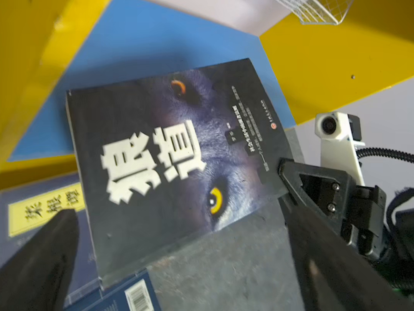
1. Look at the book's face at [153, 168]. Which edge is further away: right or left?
Right
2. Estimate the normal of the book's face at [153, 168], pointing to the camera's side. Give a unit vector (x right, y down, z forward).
[0.52, -0.21, -0.83]
